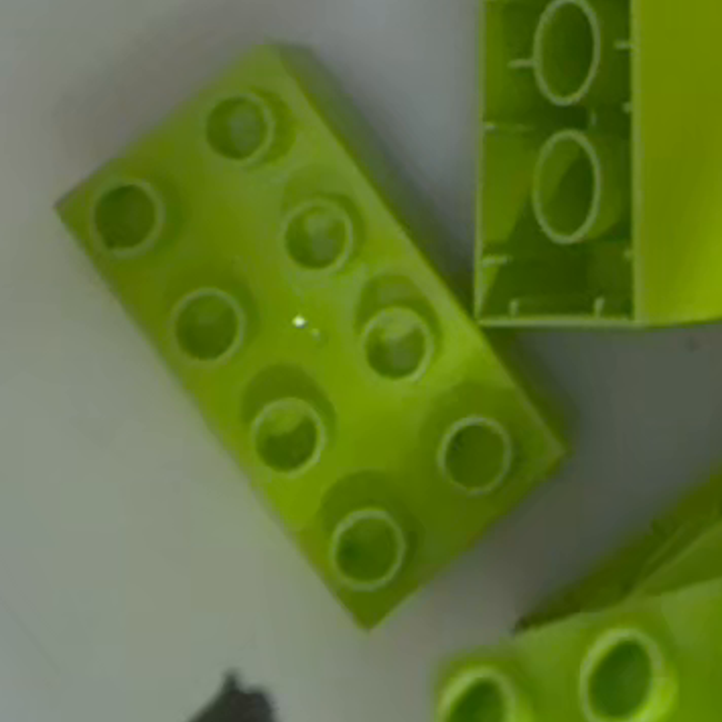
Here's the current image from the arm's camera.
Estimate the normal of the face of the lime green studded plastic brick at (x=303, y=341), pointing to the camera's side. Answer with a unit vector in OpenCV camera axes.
(-0.22, 0.15, -0.96)
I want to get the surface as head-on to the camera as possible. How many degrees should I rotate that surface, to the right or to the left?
Turn it right by 15 degrees.
